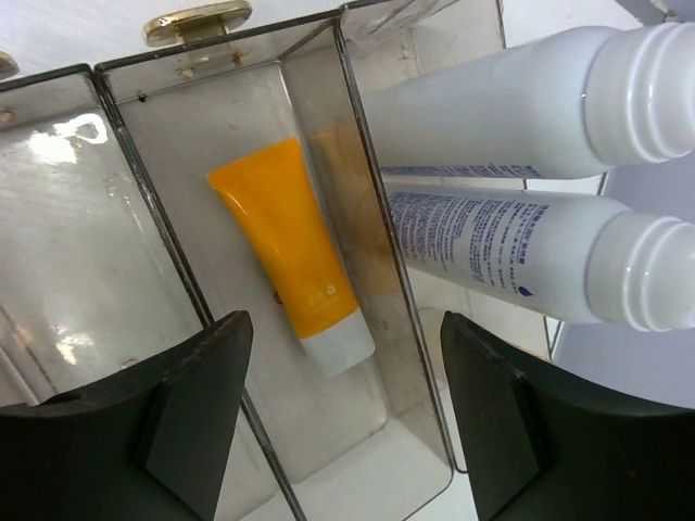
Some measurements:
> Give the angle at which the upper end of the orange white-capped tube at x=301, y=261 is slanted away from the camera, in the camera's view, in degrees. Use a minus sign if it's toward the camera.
-15
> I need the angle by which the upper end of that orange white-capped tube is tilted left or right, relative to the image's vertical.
left by 24 degrees
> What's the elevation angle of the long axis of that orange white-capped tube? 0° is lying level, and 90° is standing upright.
5 degrees
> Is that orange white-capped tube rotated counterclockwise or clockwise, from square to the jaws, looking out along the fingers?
counterclockwise
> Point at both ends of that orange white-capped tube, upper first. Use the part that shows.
x=253, y=152 and x=349, y=368
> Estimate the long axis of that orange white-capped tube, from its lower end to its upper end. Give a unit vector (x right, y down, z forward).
[-0.37, -0.89, -0.28]
